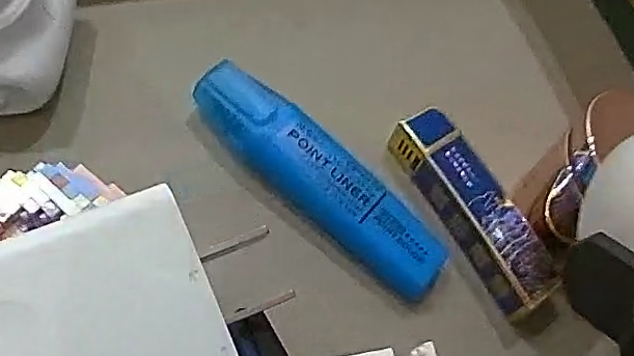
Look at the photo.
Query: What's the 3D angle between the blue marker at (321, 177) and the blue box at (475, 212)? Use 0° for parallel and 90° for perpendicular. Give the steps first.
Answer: Ends: right (434, 285); left (203, 73)
Axis, left to right (right, down, forward): [0.74, 0.66, -0.10]
Other ends: upper (405, 117); lower (540, 310)
Other axis, lower to upper: [-0.56, -0.78, 0.29]
Result: 16°
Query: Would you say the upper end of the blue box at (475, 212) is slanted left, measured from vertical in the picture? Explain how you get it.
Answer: Ends: upper (405, 117); lower (540, 310)
Result: yes
